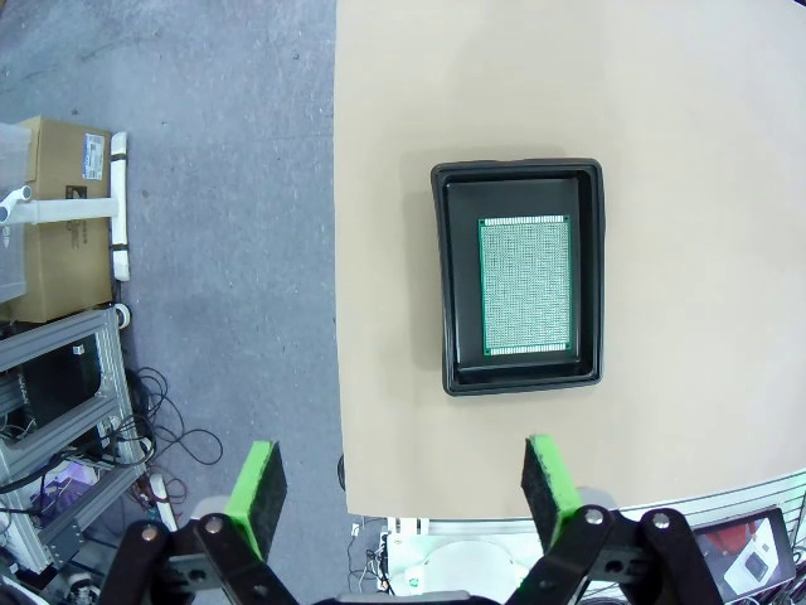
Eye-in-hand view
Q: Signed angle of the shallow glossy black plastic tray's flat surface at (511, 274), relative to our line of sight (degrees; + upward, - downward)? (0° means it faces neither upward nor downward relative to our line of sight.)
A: -8
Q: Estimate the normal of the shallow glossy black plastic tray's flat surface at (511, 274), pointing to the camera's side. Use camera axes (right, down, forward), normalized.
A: (-0.06, 0.20, -0.98)
